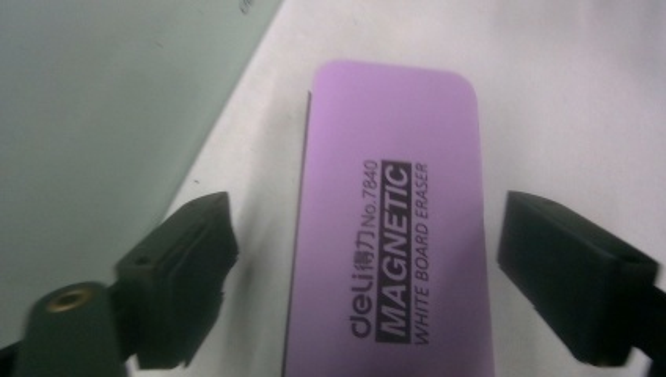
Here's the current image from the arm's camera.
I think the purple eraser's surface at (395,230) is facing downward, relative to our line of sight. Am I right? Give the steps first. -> Normal (right, down, forward): x=0.11, y=-0.27, z=-0.96
Result: no
